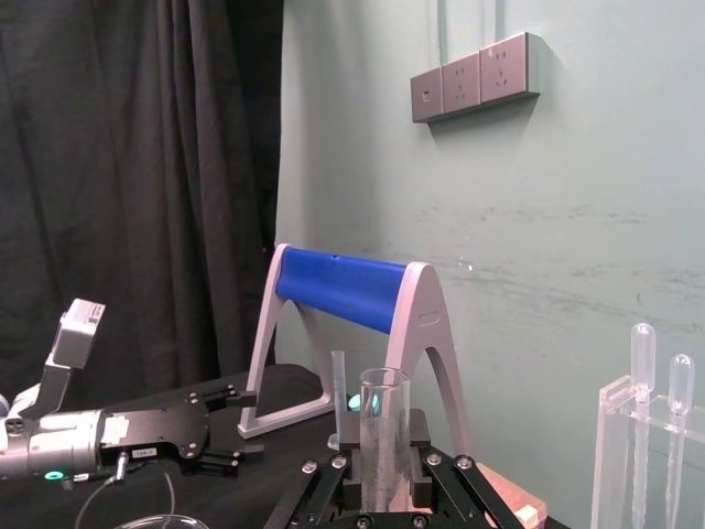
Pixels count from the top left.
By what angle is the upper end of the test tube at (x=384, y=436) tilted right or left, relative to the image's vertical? 1° right
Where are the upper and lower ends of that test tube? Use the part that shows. (x=386, y=368) and (x=383, y=512)
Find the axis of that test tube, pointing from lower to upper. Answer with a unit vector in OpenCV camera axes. (0.03, -0.99, 0.15)
